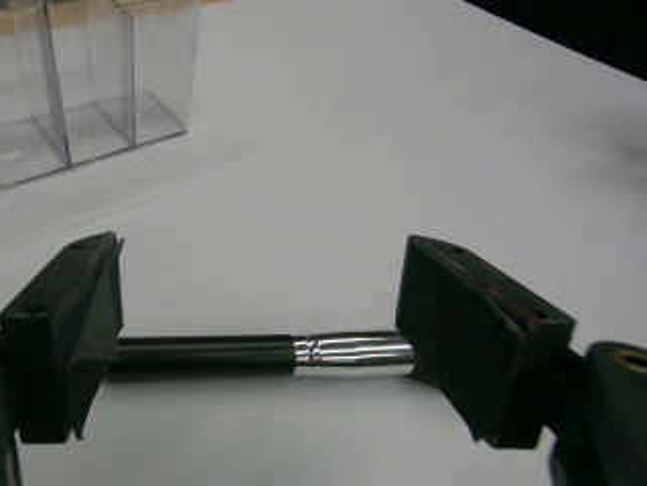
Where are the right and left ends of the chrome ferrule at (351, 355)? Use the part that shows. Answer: (413, 352) and (294, 357)
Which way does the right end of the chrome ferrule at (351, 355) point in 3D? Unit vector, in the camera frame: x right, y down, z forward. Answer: (0.94, 0.00, 0.35)
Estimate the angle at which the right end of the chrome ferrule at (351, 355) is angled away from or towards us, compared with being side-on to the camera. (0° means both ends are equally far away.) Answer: away from us by 23 degrees
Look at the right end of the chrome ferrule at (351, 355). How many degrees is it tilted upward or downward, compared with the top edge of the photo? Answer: upward by 2 degrees
